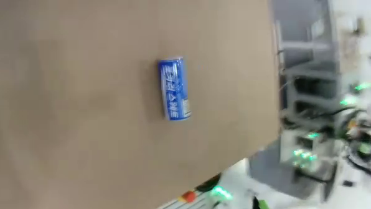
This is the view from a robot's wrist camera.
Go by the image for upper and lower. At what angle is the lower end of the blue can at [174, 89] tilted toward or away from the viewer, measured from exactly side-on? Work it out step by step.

Ends: lower [178, 120]; upper [171, 58]
Axis, upper to lower (right, down, forward): (0.10, 0.97, 0.20)
Result: away by 8 deg

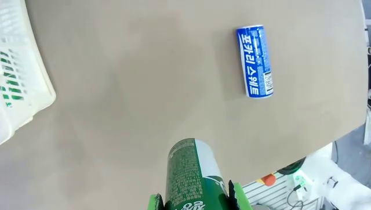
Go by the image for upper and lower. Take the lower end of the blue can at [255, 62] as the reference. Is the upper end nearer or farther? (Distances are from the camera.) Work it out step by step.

Ends: upper [250, 25]; lower [259, 98]
Axis, lower to upper (right, down, forward): (-0.21, -0.93, -0.30)
Result: nearer

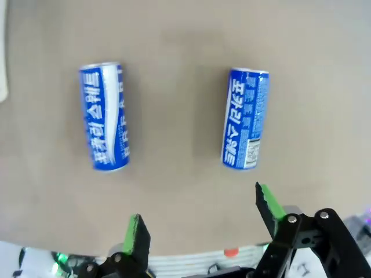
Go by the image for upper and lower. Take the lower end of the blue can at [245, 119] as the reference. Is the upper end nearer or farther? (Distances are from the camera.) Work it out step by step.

Ends: upper [249, 69]; lower [238, 169]
Axis, lower to upper (right, down, forward): (0.03, -0.94, -0.34)
Result: nearer

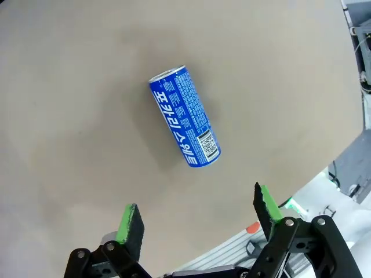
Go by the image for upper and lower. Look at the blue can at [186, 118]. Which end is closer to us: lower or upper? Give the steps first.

Ends: upper [163, 72]; lower [208, 164]
Axis, lower to upper (right, down, forward): (-0.42, -0.83, -0.37)
Result: upper

